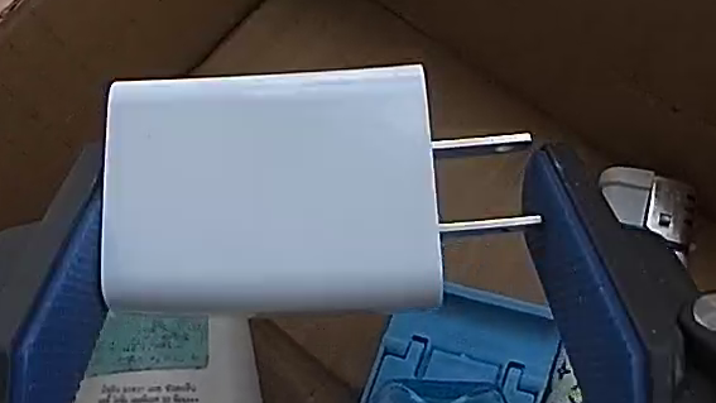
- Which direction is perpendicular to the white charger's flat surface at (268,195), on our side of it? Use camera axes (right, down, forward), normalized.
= (0.01, -0.21, -0.98)
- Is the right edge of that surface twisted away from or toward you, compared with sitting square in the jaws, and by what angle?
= 2° toward me
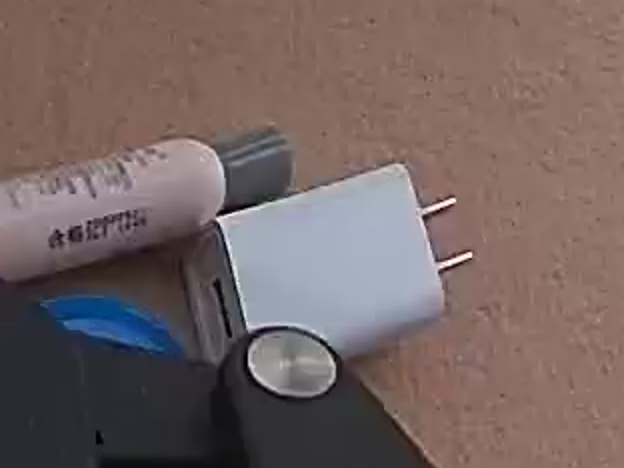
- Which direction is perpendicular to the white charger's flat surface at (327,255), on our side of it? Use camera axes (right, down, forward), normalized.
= (0.43, -0.31, -0.85)
